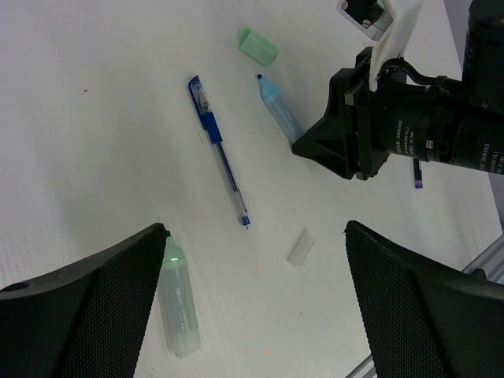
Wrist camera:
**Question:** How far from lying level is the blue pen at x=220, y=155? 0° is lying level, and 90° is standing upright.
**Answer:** 2 degrees

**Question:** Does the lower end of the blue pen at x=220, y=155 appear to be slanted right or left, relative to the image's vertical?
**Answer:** right

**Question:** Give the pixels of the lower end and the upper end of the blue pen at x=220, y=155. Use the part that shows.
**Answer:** x=248, y=227 and x=192, y=77

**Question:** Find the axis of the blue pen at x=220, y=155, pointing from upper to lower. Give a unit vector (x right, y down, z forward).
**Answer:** [0.34, 0.93, 0.13]

